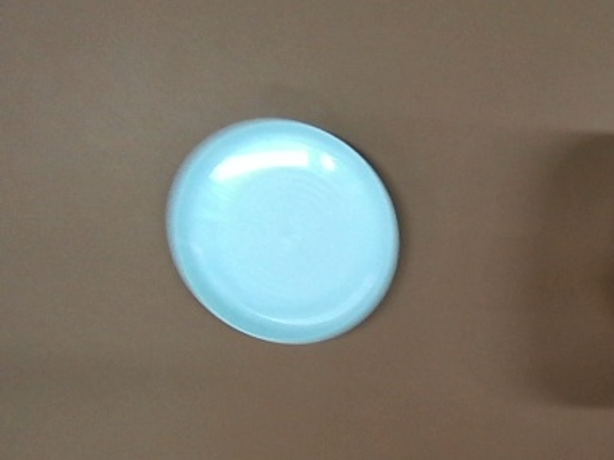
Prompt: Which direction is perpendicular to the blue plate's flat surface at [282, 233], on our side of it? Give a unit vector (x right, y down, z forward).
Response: x=-0.20, y=0.06, z=-0.98

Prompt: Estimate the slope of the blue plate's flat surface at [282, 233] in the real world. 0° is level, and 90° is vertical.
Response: 1°

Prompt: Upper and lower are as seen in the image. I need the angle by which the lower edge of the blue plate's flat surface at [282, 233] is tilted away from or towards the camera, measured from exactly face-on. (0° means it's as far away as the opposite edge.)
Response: 4° away

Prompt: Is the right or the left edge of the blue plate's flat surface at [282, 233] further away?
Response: left

